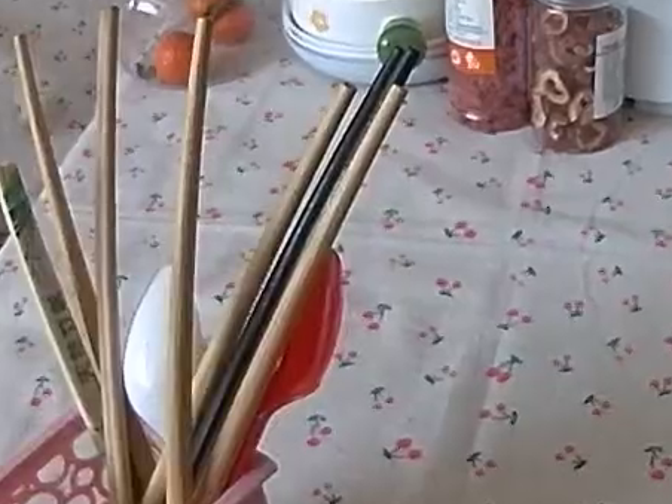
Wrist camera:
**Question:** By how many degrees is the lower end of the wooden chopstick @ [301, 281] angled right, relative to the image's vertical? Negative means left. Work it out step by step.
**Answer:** Ends: lower [210, 481]; upper [401, 84]
Result: -26

